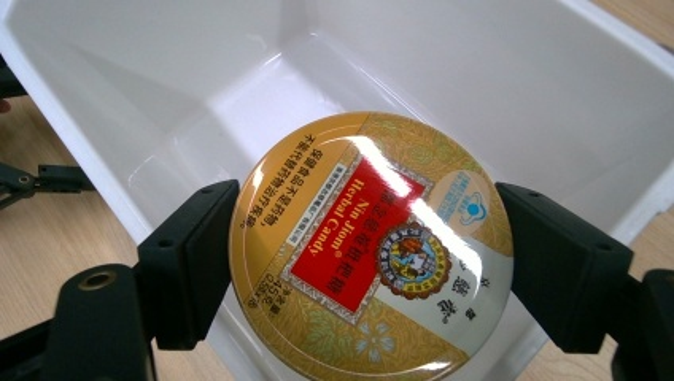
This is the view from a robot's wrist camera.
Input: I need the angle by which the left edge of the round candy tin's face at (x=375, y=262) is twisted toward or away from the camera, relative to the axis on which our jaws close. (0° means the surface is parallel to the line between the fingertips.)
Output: Away from the camera by 1 degree.
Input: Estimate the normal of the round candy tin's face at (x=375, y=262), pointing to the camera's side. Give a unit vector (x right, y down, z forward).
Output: x=-0.02, y=-0.23, z=-0.97
